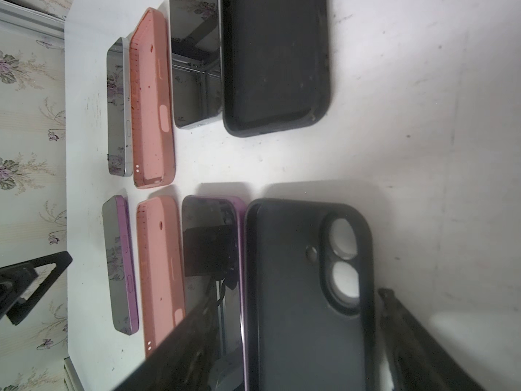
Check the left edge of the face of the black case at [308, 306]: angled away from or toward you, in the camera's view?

Away

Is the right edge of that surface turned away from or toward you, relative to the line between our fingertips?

Toward

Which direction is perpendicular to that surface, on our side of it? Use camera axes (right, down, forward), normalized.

(-0.74, 0.06, -0.67)

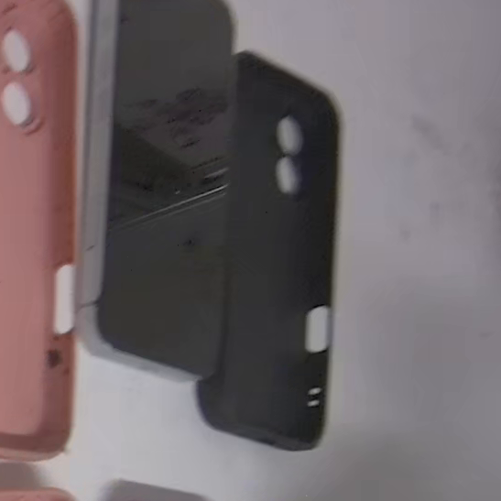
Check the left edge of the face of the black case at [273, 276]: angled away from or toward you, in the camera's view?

Toward

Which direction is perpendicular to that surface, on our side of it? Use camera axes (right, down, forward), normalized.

(0.89, -0.23, -0.40)

